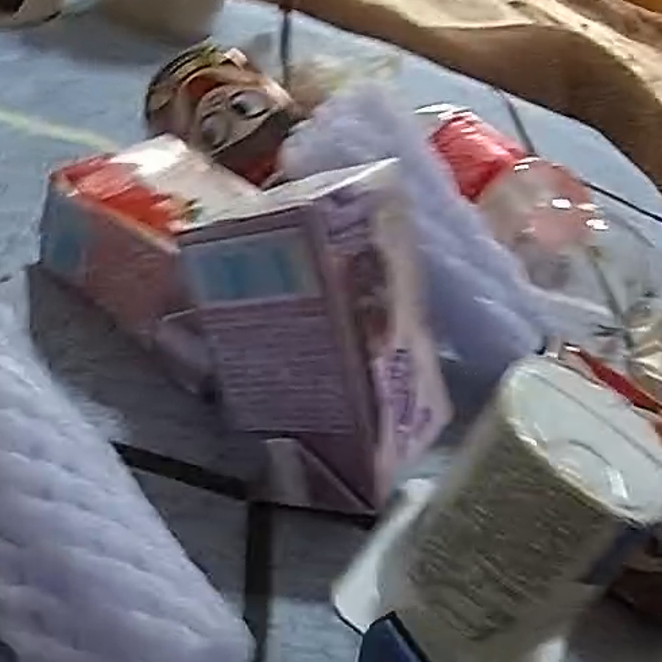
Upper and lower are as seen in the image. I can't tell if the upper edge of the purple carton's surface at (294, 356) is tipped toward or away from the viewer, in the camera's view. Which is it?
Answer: Toward.
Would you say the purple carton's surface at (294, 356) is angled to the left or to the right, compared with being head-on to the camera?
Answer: Left.
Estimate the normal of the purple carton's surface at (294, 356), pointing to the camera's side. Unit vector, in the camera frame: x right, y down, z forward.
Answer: x=-0.41, y=0.37, z=-0.83
